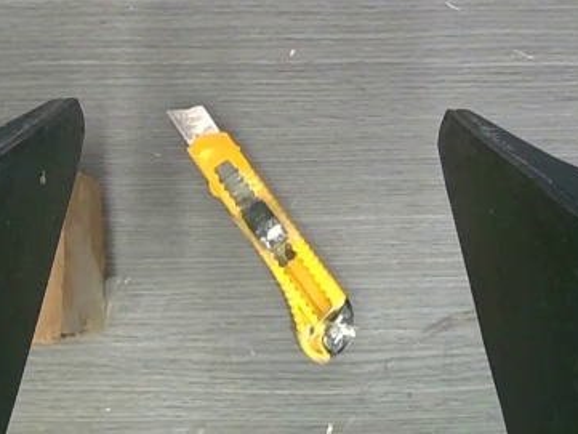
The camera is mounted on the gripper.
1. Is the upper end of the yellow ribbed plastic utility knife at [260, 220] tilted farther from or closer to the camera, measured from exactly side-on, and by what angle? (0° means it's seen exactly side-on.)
closer by 3 degrees
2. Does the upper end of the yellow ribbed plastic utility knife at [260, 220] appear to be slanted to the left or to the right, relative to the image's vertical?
left
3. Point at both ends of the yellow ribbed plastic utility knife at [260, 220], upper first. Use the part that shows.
[180, 104] and [347, 346]
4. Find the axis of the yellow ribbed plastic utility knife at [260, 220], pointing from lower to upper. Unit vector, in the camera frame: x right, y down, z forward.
[-0.58, -0.81, -0.08]
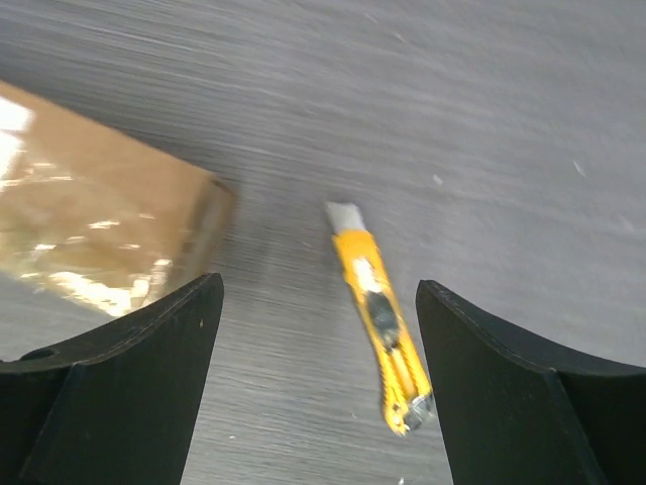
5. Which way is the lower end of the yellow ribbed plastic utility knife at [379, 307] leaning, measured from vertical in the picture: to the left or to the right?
right
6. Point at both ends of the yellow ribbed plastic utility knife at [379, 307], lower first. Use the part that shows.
[422, 429] and [339, 198]
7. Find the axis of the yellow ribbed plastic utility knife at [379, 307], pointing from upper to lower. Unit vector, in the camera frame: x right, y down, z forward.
[0.34, 0.94, 0.04]
